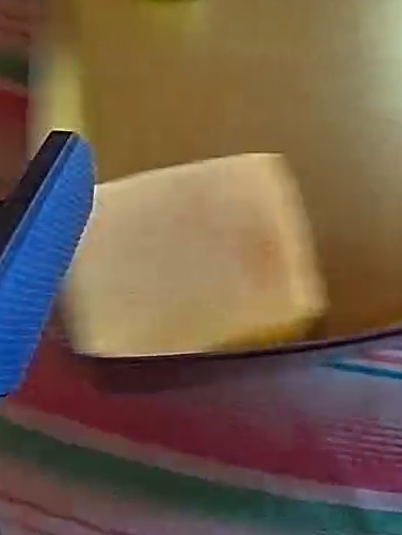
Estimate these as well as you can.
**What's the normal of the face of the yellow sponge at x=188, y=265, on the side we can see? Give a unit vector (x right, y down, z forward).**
(0.05, -0.33, -0.94)

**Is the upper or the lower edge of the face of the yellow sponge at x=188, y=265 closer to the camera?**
Lower

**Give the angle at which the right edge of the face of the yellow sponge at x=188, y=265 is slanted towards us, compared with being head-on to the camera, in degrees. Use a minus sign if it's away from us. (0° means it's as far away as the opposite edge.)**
-2

